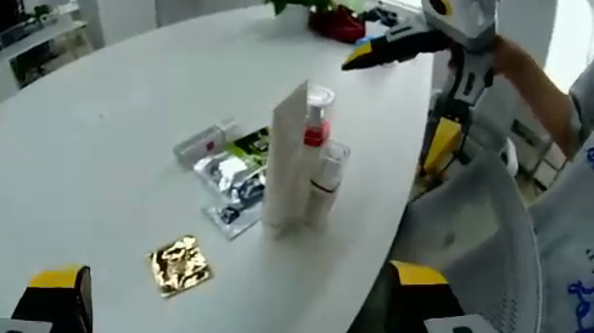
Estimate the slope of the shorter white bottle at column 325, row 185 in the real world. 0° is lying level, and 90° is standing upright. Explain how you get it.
Ends: upper column 336, row 143; lower column 312, row 227
Axis, lower to upper (right, down, forward): x=0.13, y=-0.76, z=-0.63
Up: x=0.14, y=-0.71, z=-0.69
Result: 85°
